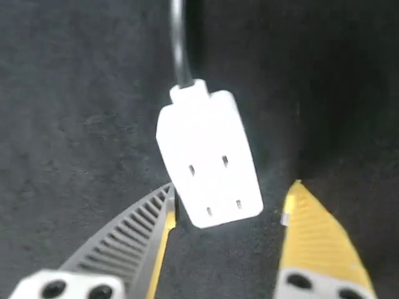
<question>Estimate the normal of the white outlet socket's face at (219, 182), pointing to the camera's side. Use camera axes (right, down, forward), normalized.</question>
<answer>(0.06, 0.52, -0.85)</answer>
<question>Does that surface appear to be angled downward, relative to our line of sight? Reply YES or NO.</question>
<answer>YES</answer>
